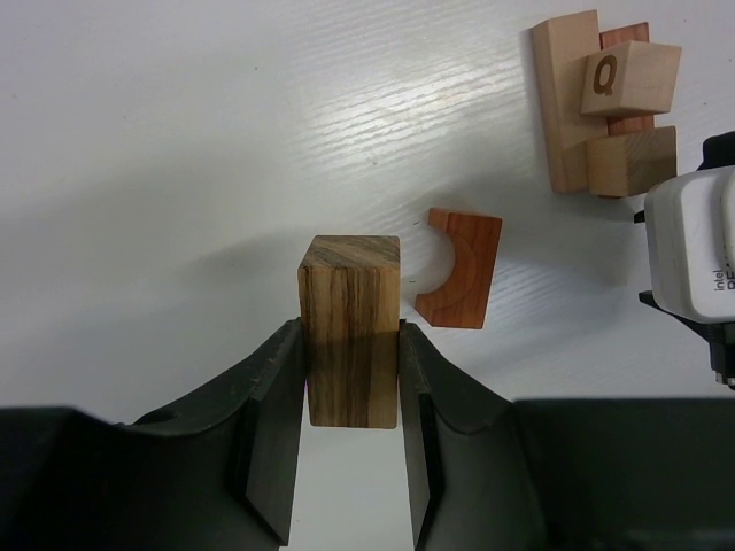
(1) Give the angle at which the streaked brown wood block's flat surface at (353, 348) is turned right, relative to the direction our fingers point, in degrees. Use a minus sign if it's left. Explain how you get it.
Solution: Normal (right, down, forward): (-0.05, 0.40, -0.92)
Fingers: (0.00, -0.76, 0.65)
Result: -3
